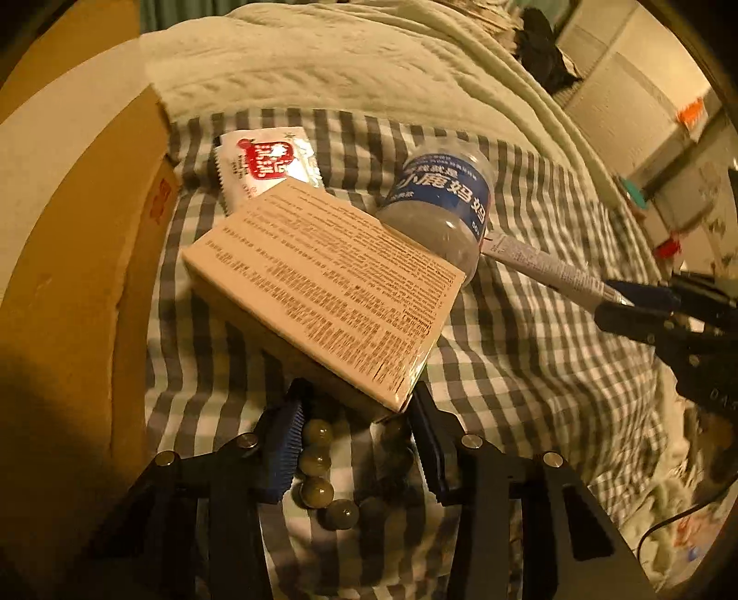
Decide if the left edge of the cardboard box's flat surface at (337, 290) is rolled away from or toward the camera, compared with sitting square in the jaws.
toward the camera

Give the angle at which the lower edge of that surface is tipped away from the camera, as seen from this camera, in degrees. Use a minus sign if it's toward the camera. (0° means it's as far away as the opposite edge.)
-35

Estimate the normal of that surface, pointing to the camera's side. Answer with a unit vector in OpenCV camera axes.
x=0.25, y=-0.53, z=-0.81

